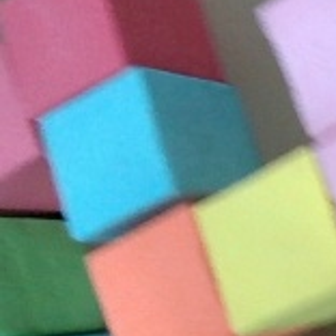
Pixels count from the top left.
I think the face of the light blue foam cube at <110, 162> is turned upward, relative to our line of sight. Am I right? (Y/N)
Y
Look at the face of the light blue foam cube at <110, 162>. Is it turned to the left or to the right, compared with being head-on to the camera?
left
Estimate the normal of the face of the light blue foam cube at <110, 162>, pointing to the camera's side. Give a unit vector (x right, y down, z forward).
[-0.70, -0.11, -0.71]
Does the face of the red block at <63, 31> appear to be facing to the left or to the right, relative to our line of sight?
left
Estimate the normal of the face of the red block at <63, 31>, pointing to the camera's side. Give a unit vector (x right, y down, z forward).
[-0.72, -0.05, -0.69]
